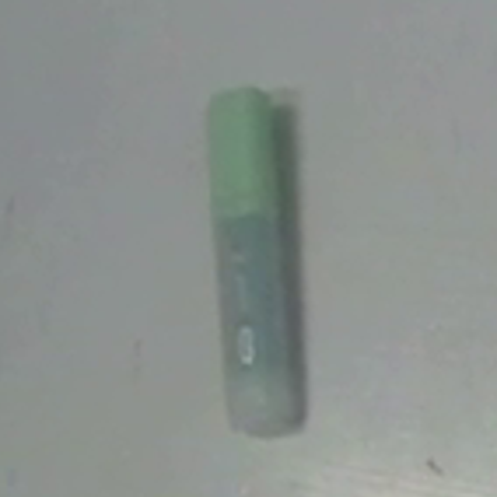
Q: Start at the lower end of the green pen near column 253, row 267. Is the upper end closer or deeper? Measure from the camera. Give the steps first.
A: Ends: upper column 243, row 89; lower column 263, row 436
Axis, lower to upper (right, down, forward): [-0.04, -0.95, 0.31]
Result: deeper
